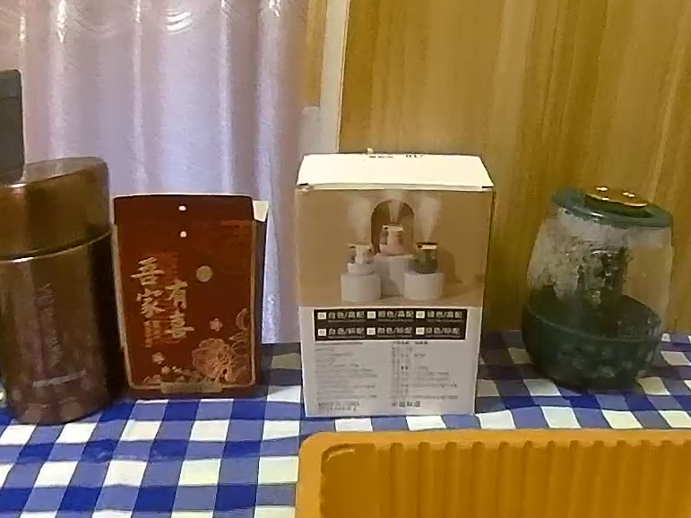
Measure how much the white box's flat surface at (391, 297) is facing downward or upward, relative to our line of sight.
22 degrees down
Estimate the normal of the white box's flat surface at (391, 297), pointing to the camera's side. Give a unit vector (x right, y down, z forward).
x=-0.03, y=0.31, z=-0.95
